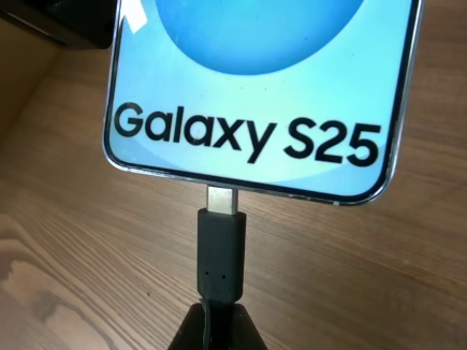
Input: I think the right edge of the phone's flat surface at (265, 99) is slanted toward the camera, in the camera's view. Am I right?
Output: yes
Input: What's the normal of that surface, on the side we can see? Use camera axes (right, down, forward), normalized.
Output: [-0.27, -0.03, -0.96]
